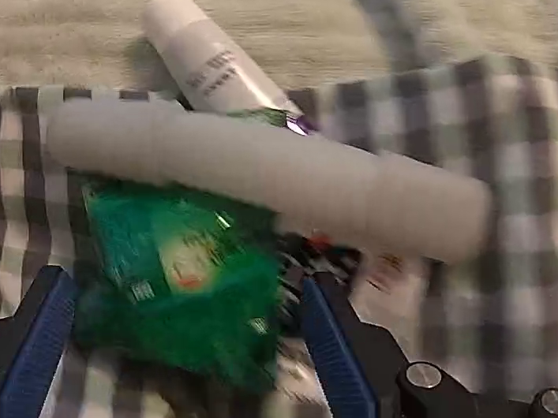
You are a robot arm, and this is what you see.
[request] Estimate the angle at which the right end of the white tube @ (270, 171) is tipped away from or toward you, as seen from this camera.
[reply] 2° toward me
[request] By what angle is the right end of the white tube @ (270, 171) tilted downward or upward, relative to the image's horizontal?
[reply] 15° downward
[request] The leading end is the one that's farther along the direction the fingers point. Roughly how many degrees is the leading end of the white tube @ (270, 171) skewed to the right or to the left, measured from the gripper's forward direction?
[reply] 74° to the left
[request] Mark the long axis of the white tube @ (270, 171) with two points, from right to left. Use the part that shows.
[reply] (487, 230) and (50, 112)
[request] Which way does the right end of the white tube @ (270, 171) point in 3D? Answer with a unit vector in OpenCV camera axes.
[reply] (0.96, 0.27, 0.01)
